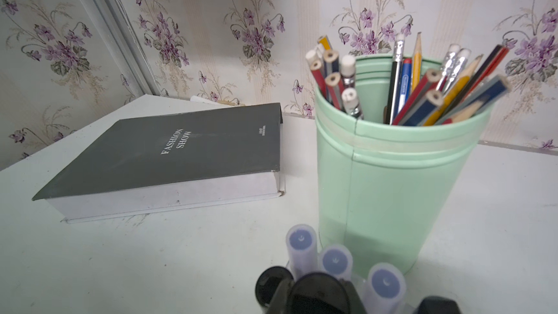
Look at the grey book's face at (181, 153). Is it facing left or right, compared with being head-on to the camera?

Left

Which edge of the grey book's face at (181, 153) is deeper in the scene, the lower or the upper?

Upper

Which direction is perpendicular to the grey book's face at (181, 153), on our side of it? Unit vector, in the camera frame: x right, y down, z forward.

(-0.15, -0.77, -0.62)

